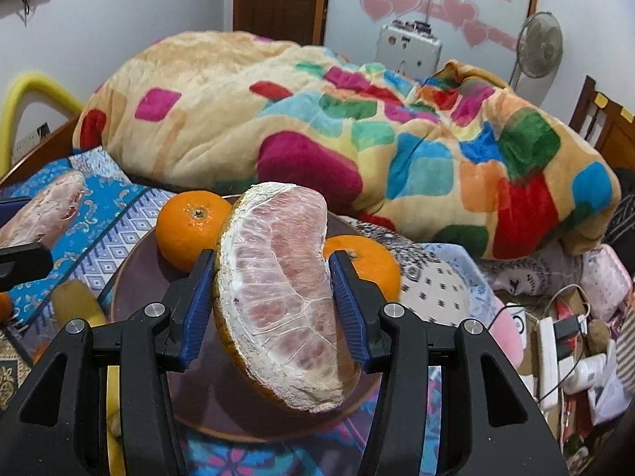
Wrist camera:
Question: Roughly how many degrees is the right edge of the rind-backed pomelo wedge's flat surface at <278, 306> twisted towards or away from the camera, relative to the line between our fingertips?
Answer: 11 degrees away

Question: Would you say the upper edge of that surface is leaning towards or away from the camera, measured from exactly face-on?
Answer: away

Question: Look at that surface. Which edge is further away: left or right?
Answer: right

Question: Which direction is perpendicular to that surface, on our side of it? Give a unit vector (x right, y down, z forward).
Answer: (0.31, -0.56, -0.76)

